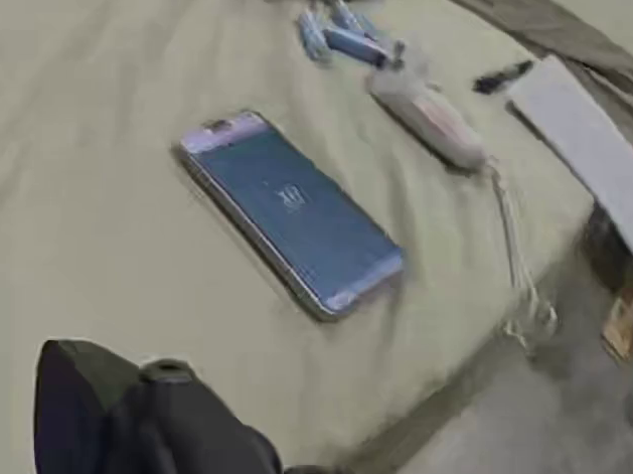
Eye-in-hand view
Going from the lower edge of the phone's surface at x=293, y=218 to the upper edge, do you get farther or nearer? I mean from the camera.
farther
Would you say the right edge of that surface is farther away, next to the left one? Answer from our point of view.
yes
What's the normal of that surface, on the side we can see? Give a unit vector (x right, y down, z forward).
(0.33, -0.65, -0.69)
